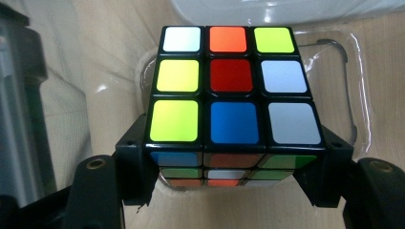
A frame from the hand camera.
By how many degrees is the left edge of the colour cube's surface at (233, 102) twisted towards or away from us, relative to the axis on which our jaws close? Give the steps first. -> Normal (right, down, forward): (-0.02, -0.46, -0.89)
Line between the fingertips: (1.00, 0.01, 0.01)
Result: Away by 2°
